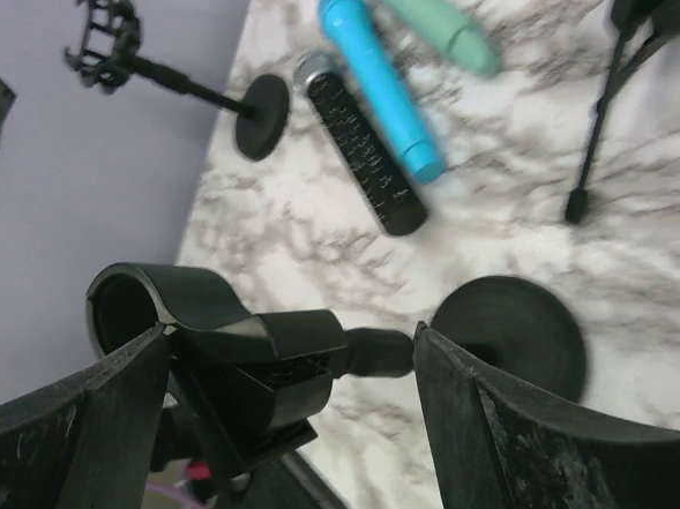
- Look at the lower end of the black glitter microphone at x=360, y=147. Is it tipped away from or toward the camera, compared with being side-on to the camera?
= Toward
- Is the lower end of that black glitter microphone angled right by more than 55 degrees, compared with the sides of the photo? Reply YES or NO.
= NO
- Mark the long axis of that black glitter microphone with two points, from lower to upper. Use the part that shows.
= x=413, y=232 and x=303, y=56
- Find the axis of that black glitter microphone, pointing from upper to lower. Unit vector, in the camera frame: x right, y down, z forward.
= (0.37, 0.76, -0.54)
